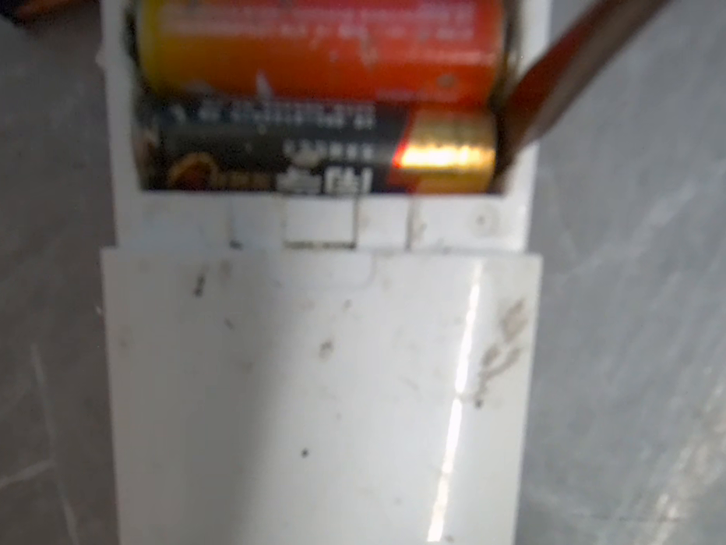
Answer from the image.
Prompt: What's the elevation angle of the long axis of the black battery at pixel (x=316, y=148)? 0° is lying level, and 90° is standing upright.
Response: 11°.

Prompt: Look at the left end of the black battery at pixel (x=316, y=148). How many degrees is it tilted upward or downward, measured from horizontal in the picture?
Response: 2° up.

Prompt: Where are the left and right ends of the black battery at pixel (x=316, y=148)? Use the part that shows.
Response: (x=135, y=143) and (x=496, y=153)

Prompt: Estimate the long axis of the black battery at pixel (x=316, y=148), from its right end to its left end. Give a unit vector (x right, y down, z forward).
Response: [-1.00, -0.04, -0.07]

